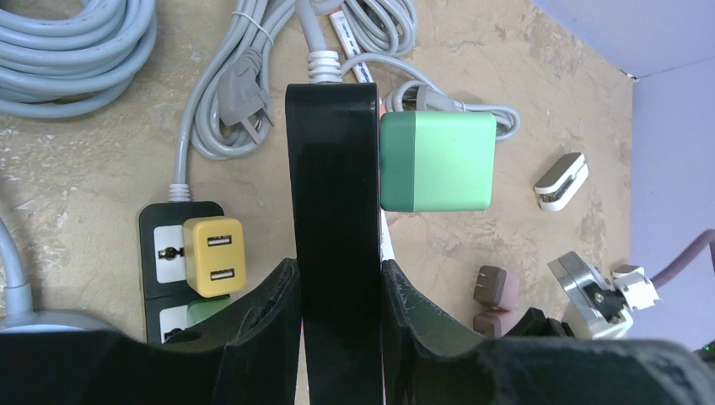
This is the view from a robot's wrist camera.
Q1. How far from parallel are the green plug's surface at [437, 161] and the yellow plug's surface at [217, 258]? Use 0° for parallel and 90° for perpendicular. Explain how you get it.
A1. Normal (right, down, forward): x=0.01, y=0.20, z=-0.98
Other normal: x=0.57, y=-0.03, z=-0.82
Result: 37 degrees

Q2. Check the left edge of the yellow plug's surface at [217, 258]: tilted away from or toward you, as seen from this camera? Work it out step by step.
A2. Normal (right, down, forward): x=0.57, y=-0.03, z=-0.82
Result: toward me

